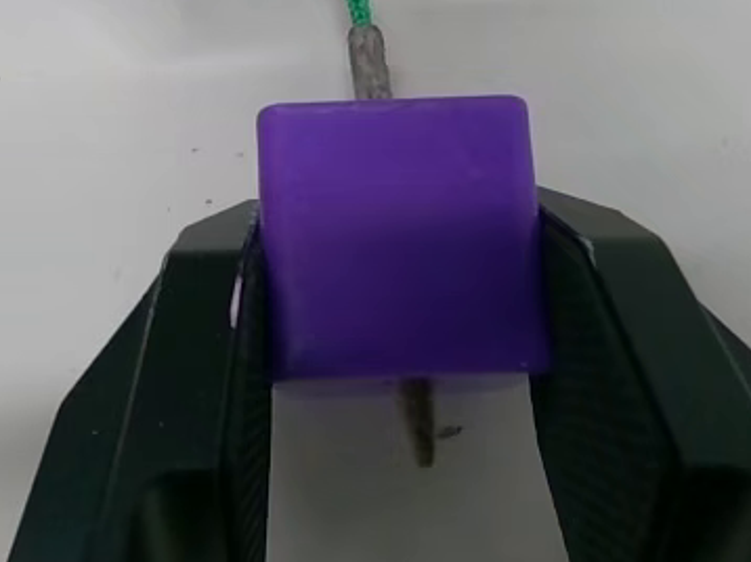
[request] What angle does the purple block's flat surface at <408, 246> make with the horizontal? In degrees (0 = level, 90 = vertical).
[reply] 3 degrees
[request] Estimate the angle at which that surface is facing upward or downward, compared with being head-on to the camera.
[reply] up by 9 degrees
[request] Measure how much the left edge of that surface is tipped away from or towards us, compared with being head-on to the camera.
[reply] towards by 5 degrees
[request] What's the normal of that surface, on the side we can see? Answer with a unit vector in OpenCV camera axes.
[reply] (0.05, -0.12, -0.99)
